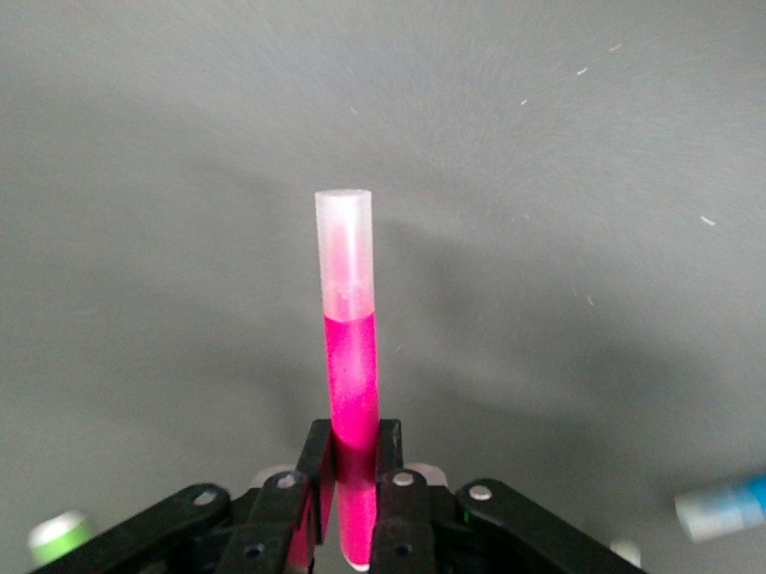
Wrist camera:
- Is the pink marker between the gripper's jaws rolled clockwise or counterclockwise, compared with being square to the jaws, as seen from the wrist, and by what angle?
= 0°.
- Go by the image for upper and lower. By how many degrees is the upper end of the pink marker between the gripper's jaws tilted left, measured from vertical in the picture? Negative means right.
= 3
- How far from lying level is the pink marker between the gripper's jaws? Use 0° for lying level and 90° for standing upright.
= 0°.
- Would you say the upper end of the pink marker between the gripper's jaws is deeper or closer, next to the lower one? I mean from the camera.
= Closer.
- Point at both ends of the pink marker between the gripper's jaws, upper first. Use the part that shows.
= (343,190) and (361,571)
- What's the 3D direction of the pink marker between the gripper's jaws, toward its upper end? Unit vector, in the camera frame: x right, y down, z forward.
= x=-0.02, y=-0.95, z=-0.30
